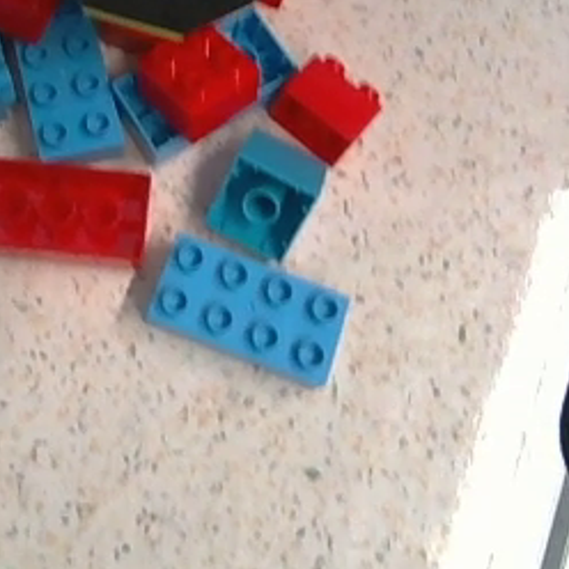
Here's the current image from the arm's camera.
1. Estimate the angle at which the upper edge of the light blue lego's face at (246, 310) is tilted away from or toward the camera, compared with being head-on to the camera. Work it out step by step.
Normal (right, down, forward): [0.18, -0.16, -0.97]
Result: Away by 8 degrees
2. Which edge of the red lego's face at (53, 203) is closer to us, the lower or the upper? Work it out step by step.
Normal (right, down, forward): [0.21, -0.10, -0.97]
Result: Lower
